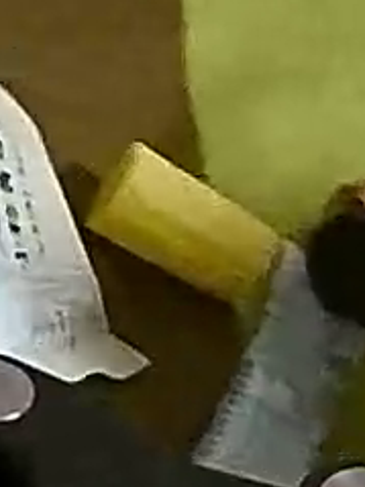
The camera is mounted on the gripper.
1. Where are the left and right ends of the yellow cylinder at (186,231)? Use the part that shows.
(95,179) and (277,283)
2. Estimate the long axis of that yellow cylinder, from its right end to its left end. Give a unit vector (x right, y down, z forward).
x=-0.80, y=-0.46, z=-0.39
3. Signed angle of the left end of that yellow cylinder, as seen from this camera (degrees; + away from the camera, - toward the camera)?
-23
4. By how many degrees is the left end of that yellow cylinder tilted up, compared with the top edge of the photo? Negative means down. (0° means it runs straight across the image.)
30
